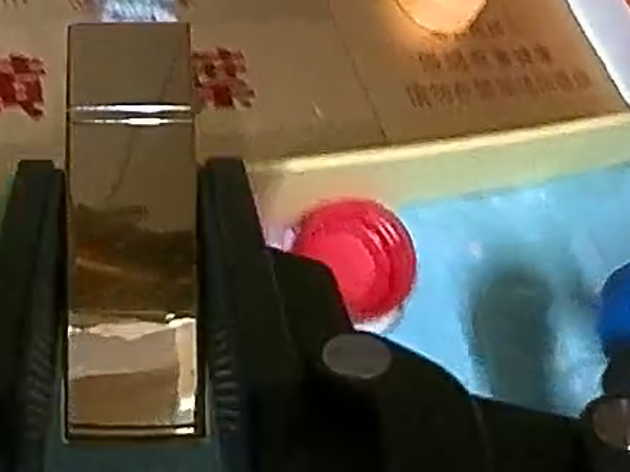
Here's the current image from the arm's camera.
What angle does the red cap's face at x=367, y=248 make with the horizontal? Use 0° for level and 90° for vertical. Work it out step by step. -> Normal (right, down, forward): (0.40, -0.01, -0.92)
Up: (0.39, -0.46, -0.80)
Result: 27°.
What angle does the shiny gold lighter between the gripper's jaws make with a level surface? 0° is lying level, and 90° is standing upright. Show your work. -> Ends: upper x=123, y=19; lower x=139, y=439
Axis, lower to upper (right, down, forward): (-0.10, -0.99, 0.13)
Up: (0.39, -0.46, -0.80)
Result: 18°.
